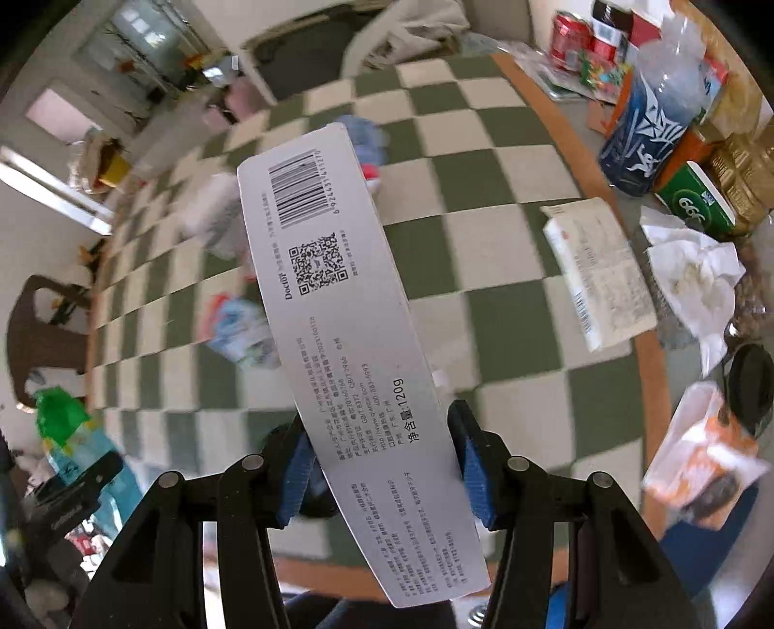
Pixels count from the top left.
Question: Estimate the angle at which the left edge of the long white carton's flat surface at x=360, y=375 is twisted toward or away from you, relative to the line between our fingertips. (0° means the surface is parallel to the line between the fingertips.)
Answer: 2° away from me

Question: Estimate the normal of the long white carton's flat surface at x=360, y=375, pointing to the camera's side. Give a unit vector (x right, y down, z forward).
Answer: x=-0.02, y=-0.05, z=-1.00

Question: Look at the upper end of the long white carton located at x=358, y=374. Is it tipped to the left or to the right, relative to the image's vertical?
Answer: to the left

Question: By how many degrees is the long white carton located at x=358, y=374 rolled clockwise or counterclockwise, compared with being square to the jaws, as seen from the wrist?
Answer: 20° counterclockwise

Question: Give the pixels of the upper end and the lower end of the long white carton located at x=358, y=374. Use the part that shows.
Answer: x=285, y=136 and x=450, y=602

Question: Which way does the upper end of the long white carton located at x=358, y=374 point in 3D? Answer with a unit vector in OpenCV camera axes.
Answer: x=-0.32, y=-0.94, z=0.05

